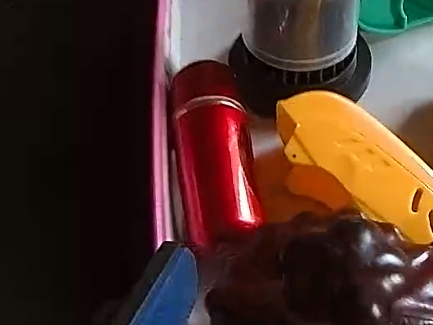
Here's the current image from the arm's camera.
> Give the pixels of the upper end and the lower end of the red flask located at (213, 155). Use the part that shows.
(201, 61) and (228, 249)
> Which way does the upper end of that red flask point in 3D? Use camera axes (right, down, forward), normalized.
(-0.12, -0.85, 0.51)
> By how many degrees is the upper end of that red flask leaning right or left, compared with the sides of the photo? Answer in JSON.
{"direction": "left", "degrees": 8}
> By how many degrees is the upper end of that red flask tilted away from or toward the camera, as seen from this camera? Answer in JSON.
{"direction": "away", "degrees": 33}
